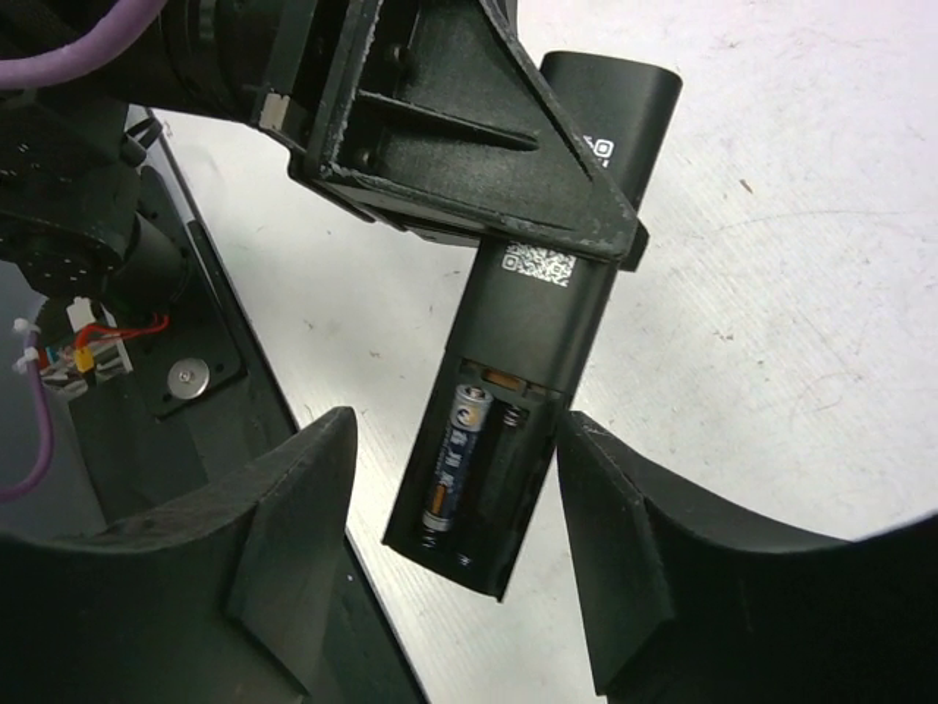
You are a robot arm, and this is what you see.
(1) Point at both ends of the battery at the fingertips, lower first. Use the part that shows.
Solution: (432, 531) and (477, 386)
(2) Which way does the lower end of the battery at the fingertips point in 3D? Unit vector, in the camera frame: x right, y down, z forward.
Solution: [-0.29, 0.95, 0.06]
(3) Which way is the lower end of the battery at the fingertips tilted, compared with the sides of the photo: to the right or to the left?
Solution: left
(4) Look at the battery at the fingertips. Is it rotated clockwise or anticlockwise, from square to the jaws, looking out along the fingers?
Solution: clockwise
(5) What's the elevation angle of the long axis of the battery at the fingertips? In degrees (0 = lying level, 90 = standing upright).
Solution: 19 degrees
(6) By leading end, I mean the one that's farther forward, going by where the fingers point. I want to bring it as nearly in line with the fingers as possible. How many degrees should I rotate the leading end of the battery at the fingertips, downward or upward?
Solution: turn it down by 44 degrees
